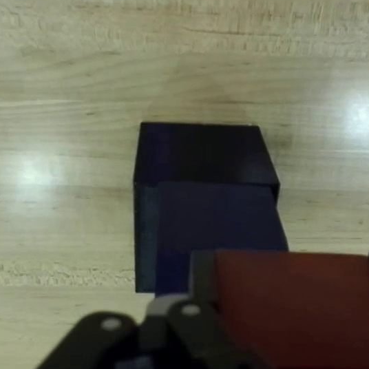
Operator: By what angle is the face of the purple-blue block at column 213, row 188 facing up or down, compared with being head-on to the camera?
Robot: up by 60°
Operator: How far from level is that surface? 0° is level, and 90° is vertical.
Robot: 90°
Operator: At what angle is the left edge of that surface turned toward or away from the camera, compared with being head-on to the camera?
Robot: toward by 5°
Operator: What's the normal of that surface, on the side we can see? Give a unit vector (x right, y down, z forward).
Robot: [0.01, -0.87, -0.49]
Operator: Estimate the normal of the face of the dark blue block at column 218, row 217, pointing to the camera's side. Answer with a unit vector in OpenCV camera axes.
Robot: [-0.01, -0.85, -0.53]
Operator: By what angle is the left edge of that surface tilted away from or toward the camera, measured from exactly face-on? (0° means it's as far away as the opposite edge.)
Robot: toward by 3°
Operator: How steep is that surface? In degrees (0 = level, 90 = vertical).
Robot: 88°
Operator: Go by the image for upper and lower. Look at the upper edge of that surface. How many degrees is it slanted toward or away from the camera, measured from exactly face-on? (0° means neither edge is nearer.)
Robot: away by 55°
